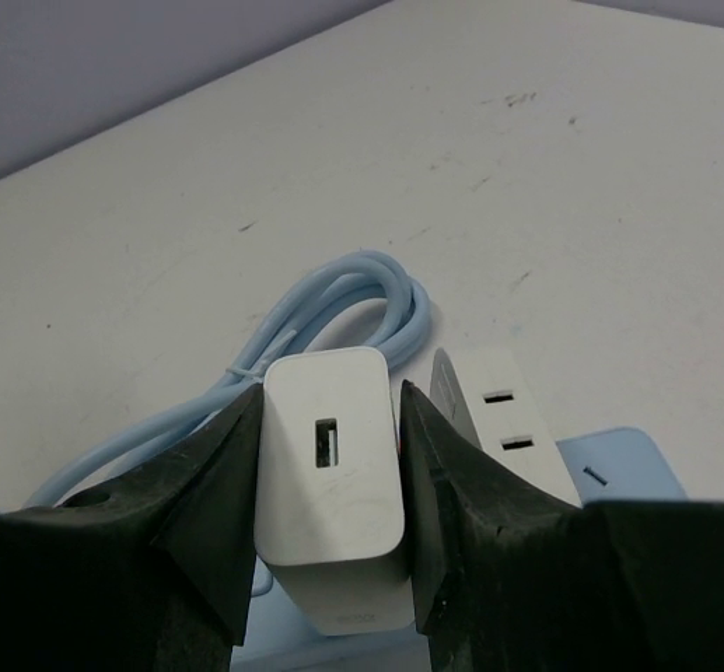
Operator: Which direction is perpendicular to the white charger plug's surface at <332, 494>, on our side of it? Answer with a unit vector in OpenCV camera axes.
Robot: (0.00, -0.65, -0.76)
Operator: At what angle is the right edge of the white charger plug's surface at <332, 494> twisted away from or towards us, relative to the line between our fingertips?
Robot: 0°
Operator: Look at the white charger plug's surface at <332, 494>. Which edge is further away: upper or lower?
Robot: The upper edge
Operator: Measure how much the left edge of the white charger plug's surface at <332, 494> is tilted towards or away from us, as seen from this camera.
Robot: 3° away from us
